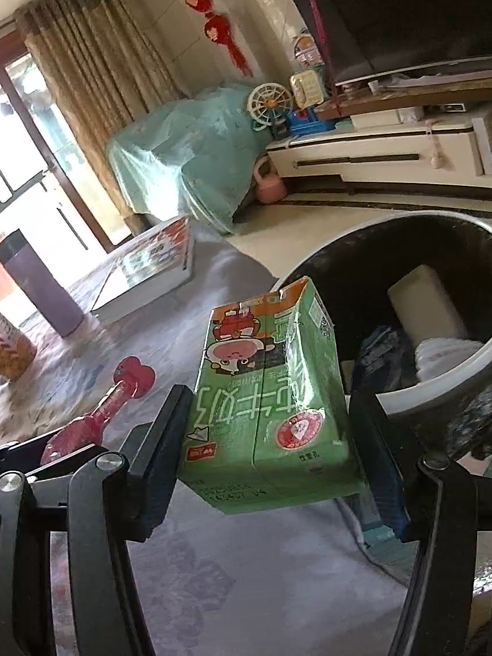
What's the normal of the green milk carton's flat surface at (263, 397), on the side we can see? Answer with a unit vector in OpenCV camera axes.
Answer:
[-0.37, -0.73, -0.58]
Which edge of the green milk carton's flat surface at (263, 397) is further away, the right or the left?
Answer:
The left edge
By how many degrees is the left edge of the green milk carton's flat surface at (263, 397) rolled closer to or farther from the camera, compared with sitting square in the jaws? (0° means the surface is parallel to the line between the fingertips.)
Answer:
20° farther from the camera
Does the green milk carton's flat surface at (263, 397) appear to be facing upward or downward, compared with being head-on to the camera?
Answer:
Upward
